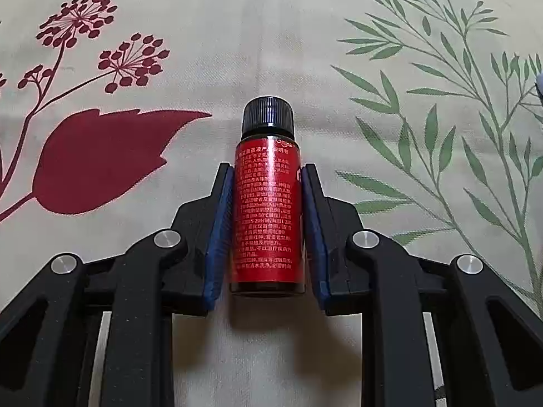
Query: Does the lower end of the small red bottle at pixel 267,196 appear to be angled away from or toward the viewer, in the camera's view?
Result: Toward the viewer.
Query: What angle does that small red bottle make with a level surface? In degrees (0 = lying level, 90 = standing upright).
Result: 2 deg.
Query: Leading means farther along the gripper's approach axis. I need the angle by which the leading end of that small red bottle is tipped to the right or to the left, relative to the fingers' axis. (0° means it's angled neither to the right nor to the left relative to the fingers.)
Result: To the right by 1 deg.
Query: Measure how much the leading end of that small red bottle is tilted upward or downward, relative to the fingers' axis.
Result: Upward by 34 deg.
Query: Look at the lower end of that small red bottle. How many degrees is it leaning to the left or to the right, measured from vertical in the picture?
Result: To the left by 1 deg.
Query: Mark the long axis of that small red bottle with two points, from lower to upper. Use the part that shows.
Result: 266,295 and 269,96
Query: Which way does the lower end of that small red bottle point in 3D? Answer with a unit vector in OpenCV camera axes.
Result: [-0.01, 0.93, -0.38]
